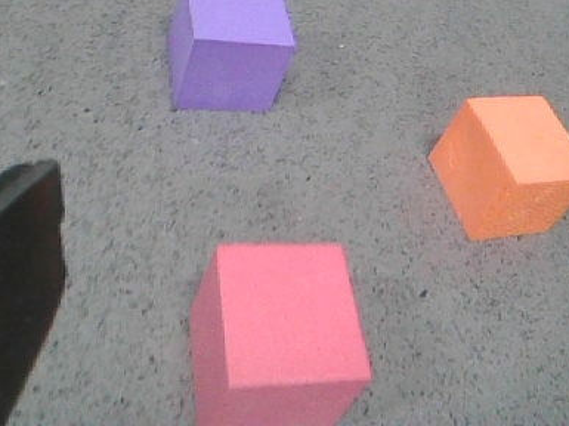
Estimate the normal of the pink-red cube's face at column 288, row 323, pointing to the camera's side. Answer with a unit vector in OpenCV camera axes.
[0.26, -0.54, -0.80]
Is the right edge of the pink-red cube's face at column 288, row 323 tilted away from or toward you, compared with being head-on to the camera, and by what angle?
Away by 17°
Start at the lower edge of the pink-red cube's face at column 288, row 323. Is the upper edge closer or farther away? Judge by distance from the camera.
Farther away
